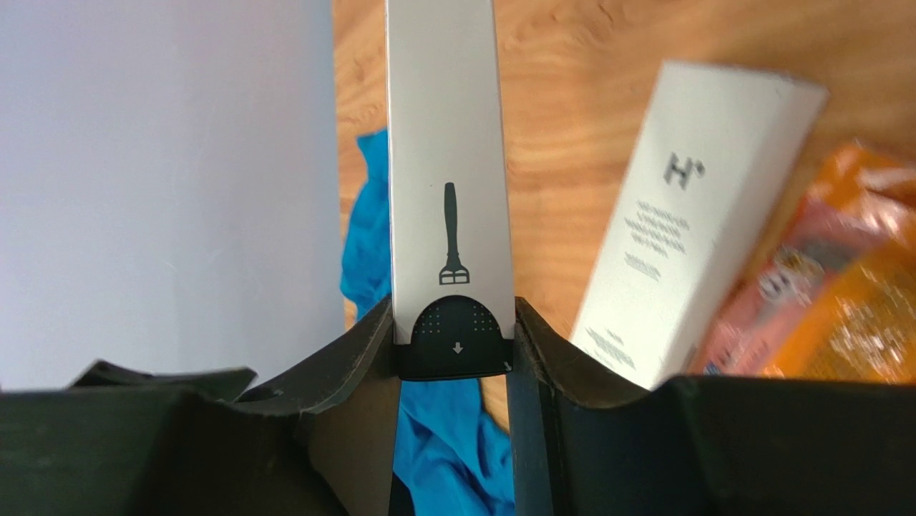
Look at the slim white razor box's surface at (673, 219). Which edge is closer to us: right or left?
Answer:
Right.
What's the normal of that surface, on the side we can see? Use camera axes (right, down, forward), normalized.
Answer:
[-0.84, 0.06, -0.54]
